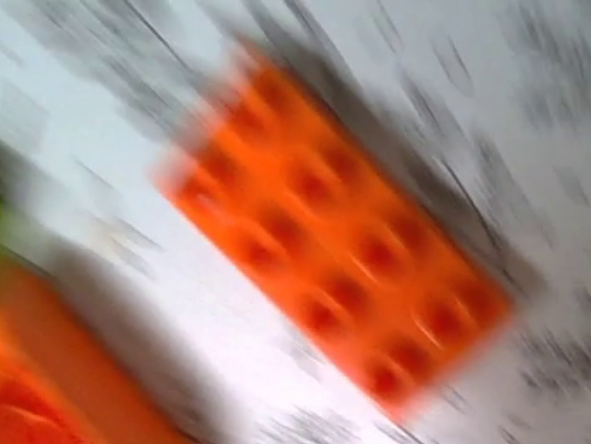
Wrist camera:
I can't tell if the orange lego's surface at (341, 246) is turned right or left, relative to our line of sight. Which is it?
left
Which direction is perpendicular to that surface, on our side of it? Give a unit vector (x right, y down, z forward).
x=-0.39, y=0.04, z=-0.92
